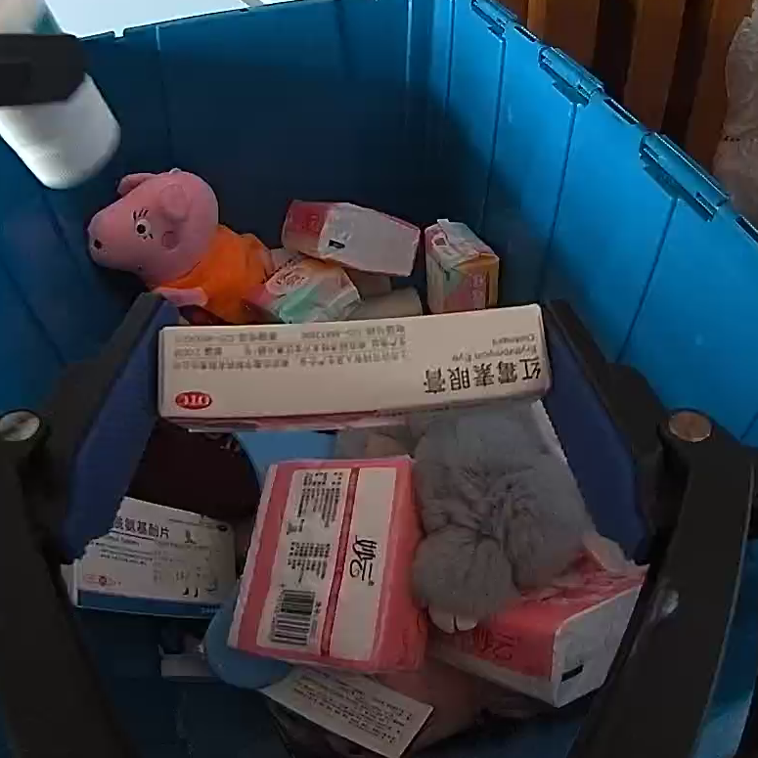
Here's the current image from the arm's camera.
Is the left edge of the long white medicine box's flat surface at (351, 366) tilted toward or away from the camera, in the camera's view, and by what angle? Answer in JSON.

{"direction": "toward", "degrees": 3}

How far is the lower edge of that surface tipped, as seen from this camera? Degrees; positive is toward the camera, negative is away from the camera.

6

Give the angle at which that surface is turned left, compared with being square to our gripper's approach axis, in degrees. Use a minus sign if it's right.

-3

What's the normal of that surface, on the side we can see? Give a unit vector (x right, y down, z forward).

x=0.10, y=-0.08, z=-0.99

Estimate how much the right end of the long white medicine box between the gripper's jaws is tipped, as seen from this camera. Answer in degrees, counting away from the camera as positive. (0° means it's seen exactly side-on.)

4

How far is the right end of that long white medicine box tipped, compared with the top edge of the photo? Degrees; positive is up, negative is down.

6

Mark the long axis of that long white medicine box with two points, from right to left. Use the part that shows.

(547, 343) and (156, 385)

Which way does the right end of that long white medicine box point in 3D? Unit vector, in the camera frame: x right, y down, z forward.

x=0.99, y=-0.12, z=0.11

